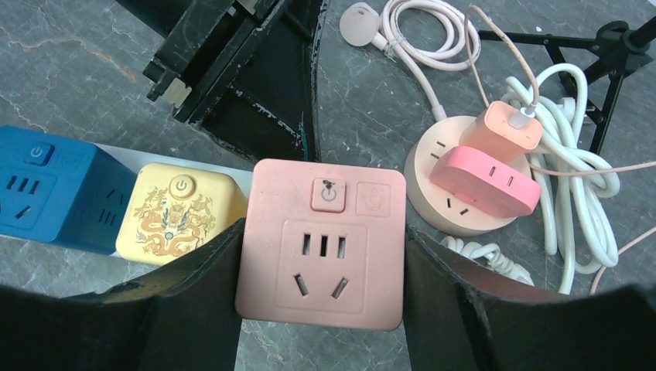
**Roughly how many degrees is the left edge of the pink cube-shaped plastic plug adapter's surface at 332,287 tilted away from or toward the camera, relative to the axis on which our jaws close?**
Toward the camera by 1 deg

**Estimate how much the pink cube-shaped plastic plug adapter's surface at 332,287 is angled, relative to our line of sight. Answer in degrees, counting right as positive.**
2

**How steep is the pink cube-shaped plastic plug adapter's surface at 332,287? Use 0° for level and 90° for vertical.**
7 deg

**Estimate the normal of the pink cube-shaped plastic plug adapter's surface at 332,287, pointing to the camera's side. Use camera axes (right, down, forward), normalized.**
[0.02, -0.21, -0.98]

